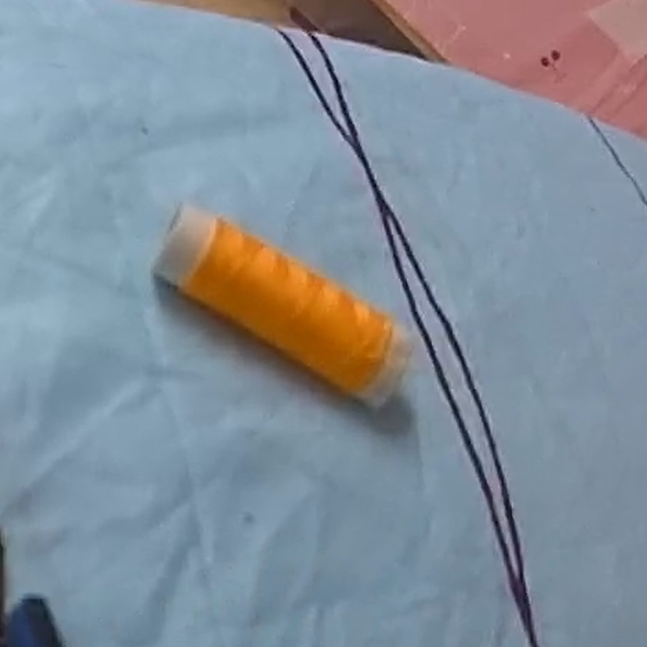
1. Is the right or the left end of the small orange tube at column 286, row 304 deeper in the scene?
the right end
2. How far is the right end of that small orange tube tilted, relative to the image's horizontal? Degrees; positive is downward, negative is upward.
32
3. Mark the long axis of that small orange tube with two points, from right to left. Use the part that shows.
column 401, row 381 and column 167, row 232
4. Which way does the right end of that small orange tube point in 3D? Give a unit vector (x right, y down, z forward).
(0.82, 0.50, 0.27)
